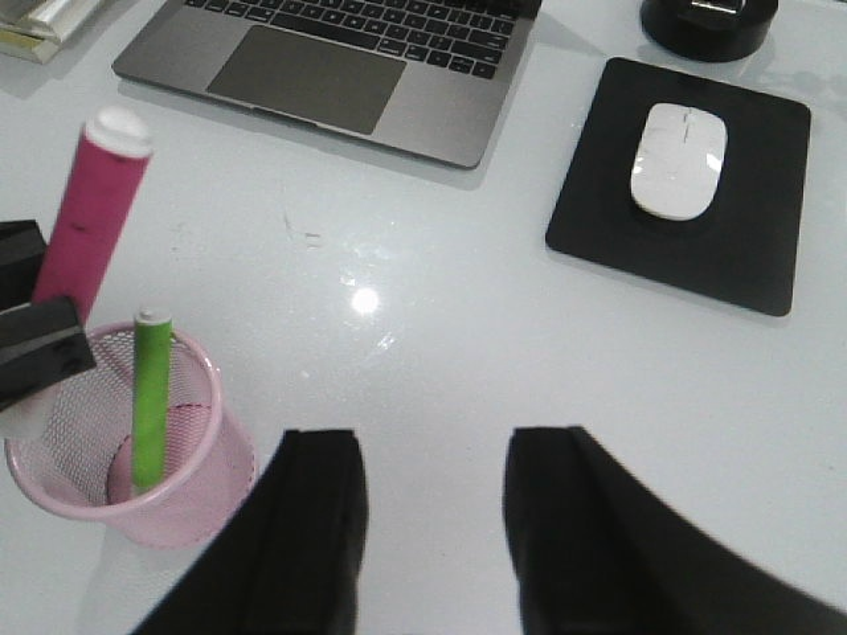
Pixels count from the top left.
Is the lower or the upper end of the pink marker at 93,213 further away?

The lower end

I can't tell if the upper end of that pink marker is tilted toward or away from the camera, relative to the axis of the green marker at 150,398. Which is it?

Toward the camera

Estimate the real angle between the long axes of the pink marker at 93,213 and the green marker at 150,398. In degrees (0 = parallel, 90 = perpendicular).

27 degrees

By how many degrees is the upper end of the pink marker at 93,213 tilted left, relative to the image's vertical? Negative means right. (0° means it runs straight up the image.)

-21

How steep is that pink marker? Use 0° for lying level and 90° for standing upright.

53 degrees

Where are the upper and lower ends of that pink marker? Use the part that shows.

131,112 and 54,315

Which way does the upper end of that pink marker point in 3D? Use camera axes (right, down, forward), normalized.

(0.55, -0.61, -0.57)

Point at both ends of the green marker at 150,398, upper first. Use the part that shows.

152,307 and 148,492

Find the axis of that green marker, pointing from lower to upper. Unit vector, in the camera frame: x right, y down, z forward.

(0.19, -0.88, -0.44)

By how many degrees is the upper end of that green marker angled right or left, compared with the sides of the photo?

1 degree right

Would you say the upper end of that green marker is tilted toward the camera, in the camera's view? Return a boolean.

True

